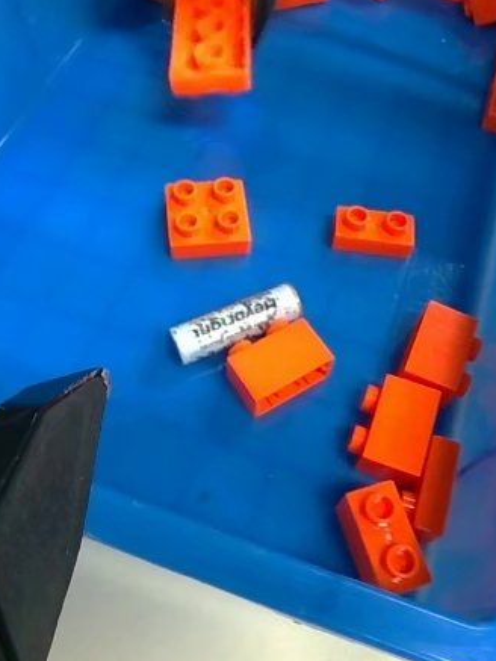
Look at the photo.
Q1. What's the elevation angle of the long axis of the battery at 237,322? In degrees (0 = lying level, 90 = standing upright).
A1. 1°

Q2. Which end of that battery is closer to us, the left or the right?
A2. the left end

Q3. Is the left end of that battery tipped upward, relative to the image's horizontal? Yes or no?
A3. no

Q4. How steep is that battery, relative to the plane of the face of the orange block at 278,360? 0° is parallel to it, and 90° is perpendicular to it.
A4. 0°

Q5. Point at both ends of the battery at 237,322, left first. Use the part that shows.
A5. 176,348 and 298,296

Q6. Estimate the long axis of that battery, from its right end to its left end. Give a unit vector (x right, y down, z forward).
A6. (-0.89, 0.39, -0.25)

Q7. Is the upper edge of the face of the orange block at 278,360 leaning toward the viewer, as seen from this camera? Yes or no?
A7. no

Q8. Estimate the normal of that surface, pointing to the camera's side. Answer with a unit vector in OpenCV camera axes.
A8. (0.07, -0.41, -0.91)

